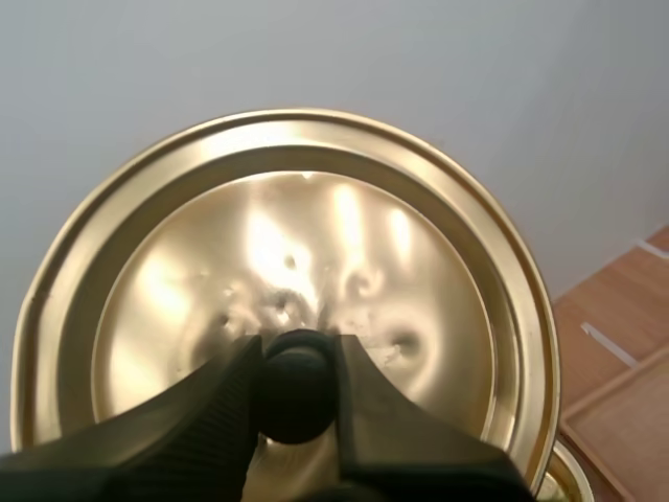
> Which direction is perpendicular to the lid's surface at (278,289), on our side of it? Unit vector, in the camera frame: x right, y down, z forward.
x=0.02, y=-0.08, z=-1.00
